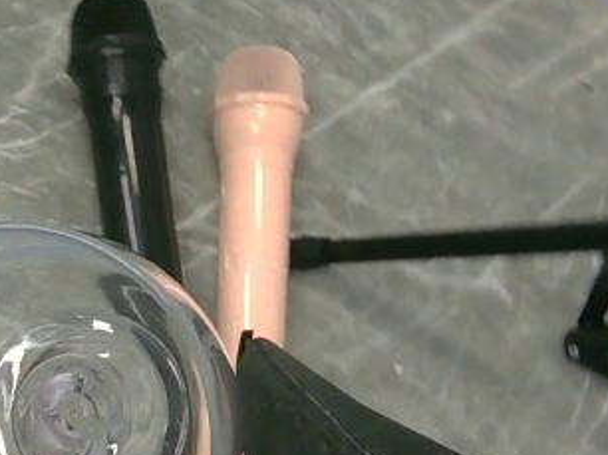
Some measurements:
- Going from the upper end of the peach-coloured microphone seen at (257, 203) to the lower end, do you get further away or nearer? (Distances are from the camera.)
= nearer
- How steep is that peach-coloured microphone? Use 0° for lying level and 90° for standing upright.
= 7°
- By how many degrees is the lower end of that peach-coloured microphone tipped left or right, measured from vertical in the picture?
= left by 3°
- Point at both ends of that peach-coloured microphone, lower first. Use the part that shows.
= (248, 355) and (266, 46)
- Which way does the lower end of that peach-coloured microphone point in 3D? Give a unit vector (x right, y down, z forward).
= (-0.04, 0.99, -0.15)
